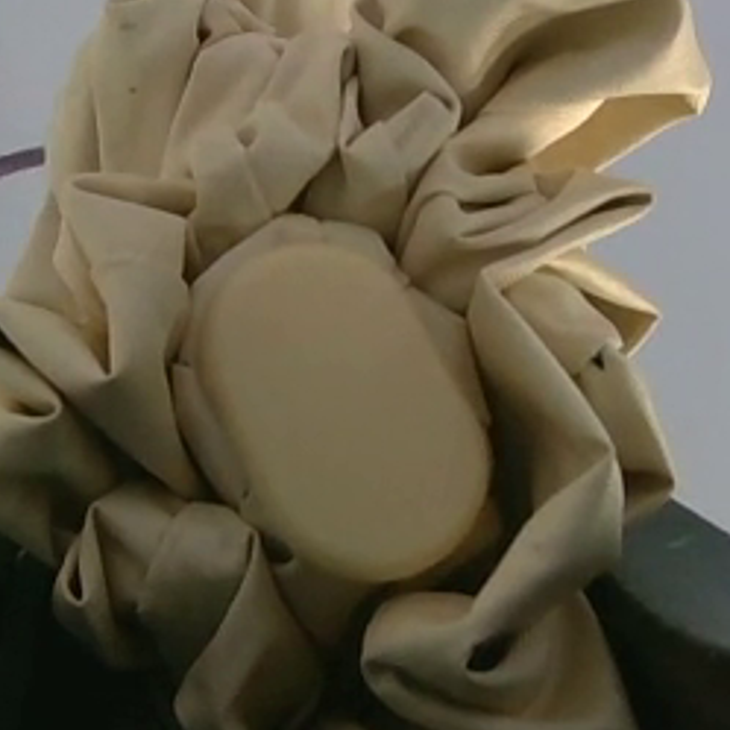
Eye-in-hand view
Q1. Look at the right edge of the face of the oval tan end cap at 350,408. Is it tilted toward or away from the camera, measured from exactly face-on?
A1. Away.

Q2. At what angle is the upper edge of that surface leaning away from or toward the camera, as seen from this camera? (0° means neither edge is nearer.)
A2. Away by 15 deg.

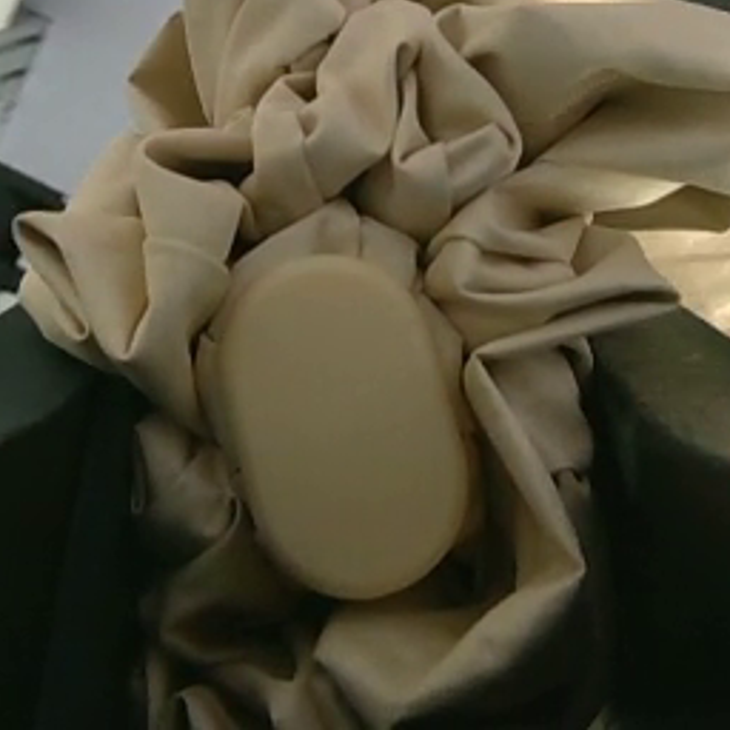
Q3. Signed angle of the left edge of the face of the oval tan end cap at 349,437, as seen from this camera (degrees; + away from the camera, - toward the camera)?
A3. 4

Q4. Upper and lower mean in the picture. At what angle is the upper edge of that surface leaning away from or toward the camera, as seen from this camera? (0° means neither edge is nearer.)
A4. Toward by 9 deg.

